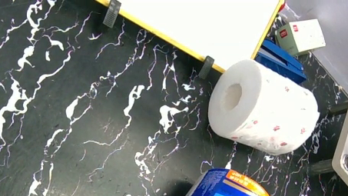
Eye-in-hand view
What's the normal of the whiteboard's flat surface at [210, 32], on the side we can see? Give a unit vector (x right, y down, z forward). (0.40, 0.13, -0.91)
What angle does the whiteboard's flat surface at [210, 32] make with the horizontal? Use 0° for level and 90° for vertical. 30°
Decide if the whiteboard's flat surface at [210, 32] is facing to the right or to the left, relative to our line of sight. Right
